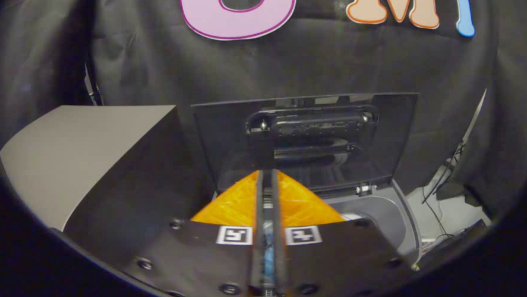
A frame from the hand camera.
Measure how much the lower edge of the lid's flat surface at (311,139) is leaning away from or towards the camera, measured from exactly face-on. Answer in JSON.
{"direction": "away", "degrees": 35}
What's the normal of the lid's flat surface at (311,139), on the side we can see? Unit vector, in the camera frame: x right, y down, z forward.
[-0.05, 0.61, -0.79]
